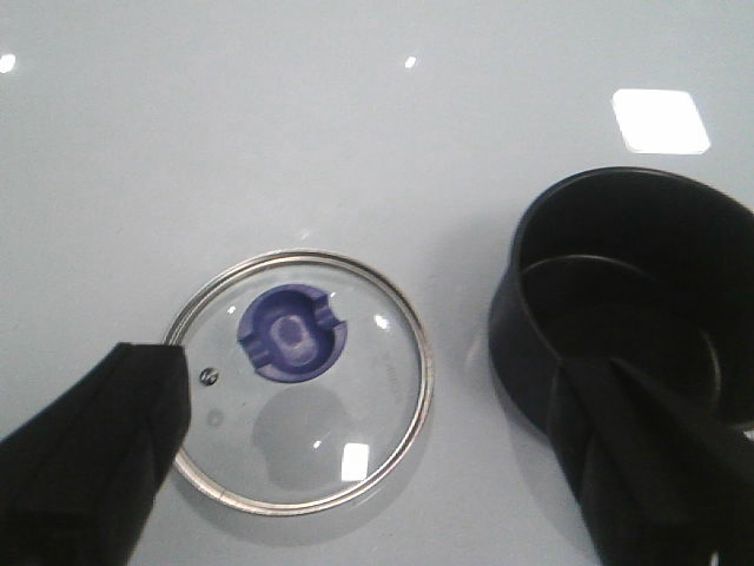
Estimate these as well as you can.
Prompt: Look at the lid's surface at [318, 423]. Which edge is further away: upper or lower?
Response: Upper.

